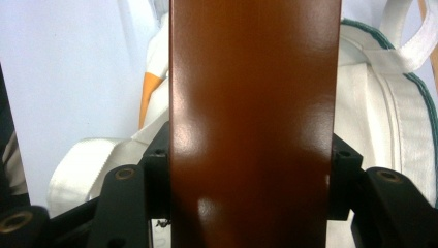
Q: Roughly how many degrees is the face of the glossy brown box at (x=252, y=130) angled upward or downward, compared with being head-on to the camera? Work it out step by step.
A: Normal (right, down, forward): [-0.03, 0.11, -0.99]
Result: downward by 8 deg
